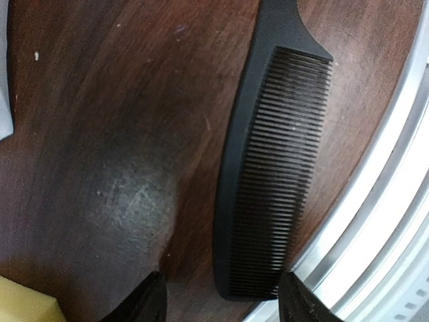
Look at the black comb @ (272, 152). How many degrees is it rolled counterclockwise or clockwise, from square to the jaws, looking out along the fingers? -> 9° clockwise.
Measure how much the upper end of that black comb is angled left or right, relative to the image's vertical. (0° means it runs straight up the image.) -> 11° right.
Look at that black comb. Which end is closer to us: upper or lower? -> The upper end.
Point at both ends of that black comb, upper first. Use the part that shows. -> (293, 0) and (236, 301)
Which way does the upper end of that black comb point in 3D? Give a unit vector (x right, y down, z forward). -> (0.15, -0.97, -0.18)
